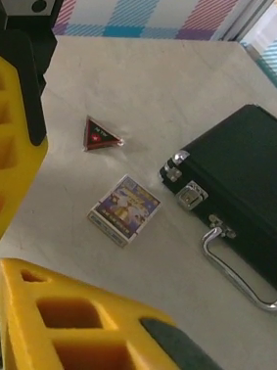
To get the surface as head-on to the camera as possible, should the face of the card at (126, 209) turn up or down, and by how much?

Turn it 30° down.

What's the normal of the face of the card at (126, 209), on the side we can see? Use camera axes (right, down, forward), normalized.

x=0.42, y=-0.51, z=-0.75

